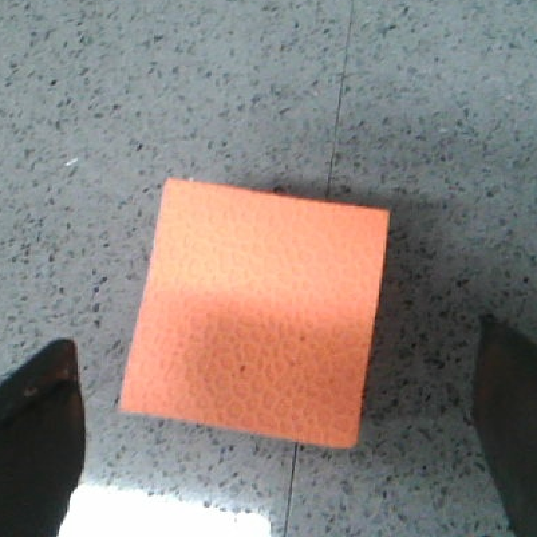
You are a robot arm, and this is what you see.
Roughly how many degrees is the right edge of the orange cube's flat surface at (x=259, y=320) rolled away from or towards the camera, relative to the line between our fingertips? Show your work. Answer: Normal (right, down, forward): [-0.05, -0.14, -0.99]
Line between the fingertips: [1.00, -0.02, -0.02]
Result: Towards by 2°.
